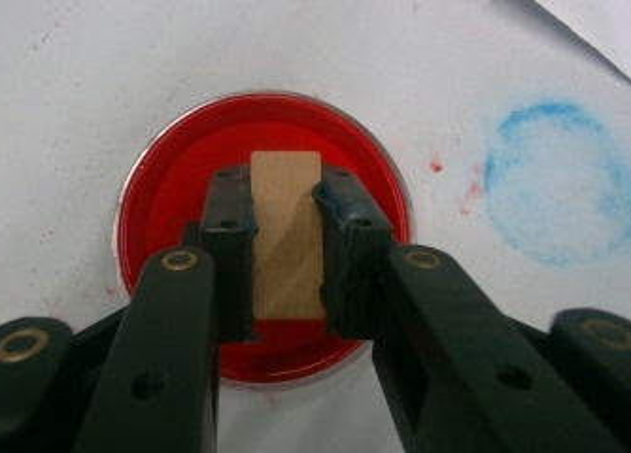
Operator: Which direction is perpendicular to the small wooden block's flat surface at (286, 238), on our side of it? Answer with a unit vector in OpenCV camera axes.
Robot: x=0.12, y=-0.02, z=-0.99
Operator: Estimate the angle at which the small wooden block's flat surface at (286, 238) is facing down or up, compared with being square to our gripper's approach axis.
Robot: 19 degrees up
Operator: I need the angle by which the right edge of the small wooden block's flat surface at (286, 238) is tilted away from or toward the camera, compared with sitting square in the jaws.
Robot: 1 degree toward
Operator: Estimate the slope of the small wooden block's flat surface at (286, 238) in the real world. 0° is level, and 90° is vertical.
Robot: 6 degrees
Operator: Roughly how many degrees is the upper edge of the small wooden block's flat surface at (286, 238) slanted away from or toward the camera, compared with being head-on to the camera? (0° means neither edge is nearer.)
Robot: 0 degrees
